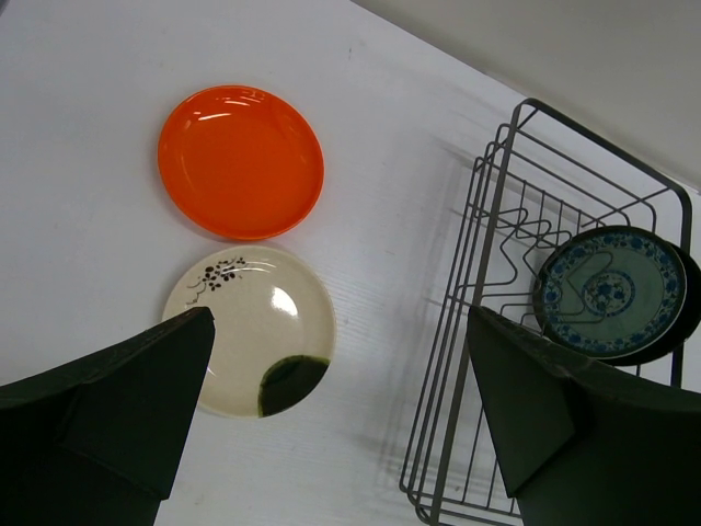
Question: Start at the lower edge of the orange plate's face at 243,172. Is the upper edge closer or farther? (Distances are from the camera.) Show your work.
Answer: Normal (right, down, forward): (0.35, -0.15, -0.93)
Result: farther

